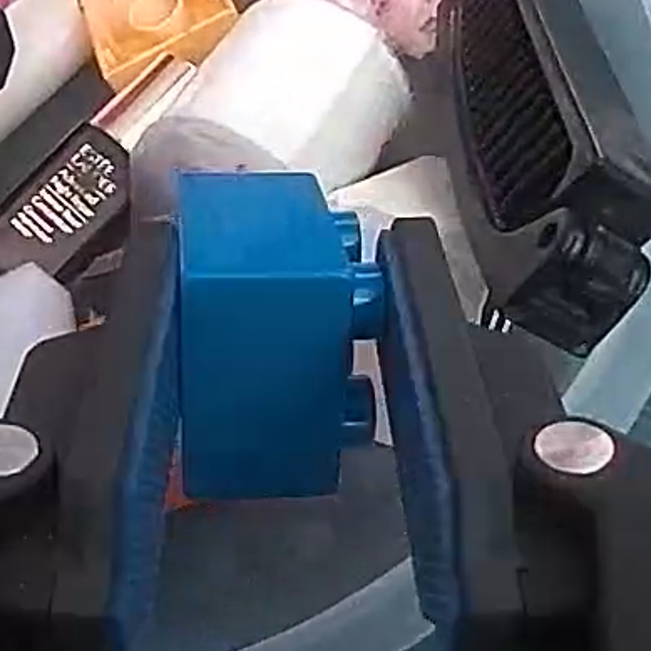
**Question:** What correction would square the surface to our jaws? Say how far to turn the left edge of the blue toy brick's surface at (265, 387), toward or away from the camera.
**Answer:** Turn it away from the camera by 1 deg.

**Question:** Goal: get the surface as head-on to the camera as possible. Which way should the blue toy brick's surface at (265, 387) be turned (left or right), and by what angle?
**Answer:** Turn it left by 1 deg.

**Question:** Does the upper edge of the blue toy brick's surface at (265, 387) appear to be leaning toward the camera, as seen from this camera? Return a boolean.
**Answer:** True

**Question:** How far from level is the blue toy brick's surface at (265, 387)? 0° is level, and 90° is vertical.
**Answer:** 64 deg.

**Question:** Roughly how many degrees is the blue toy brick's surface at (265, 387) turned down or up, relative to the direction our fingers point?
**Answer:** Up by 1 deg.

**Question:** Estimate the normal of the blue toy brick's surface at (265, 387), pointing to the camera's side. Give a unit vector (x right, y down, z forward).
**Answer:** [0.07, 0.54, -0.84]

